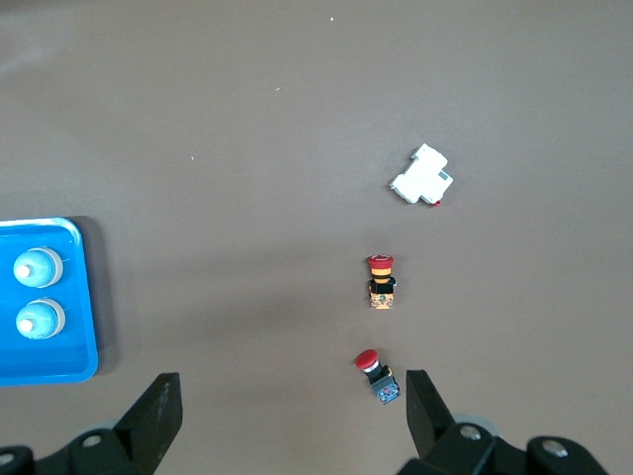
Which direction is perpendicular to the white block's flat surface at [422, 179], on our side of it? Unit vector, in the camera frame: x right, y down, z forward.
[-0.05, 0.11, -0.99]
